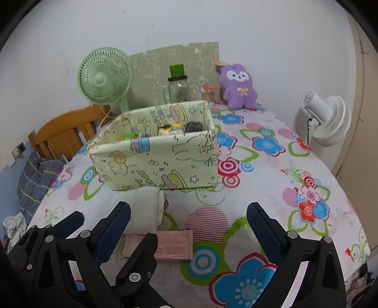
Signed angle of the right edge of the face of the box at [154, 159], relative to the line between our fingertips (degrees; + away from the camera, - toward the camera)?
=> 0
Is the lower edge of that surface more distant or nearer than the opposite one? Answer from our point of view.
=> more distant
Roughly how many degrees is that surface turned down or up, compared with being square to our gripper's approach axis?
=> 24° down
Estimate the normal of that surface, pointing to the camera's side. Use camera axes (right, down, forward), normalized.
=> (0.00, 0.59, -0.81)
